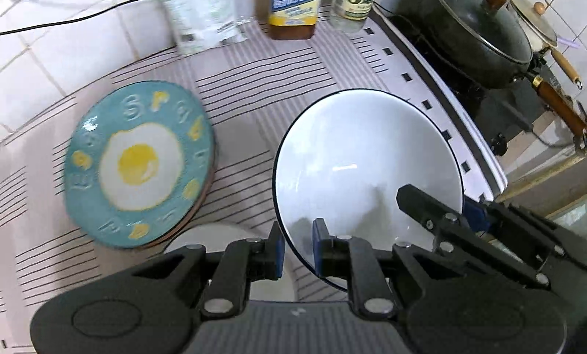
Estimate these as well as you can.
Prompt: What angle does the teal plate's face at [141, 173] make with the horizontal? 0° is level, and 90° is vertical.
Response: 0°

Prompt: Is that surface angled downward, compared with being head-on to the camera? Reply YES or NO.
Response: NO

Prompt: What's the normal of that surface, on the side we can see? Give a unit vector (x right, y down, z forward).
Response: (0.10, -0.33, -0.94)

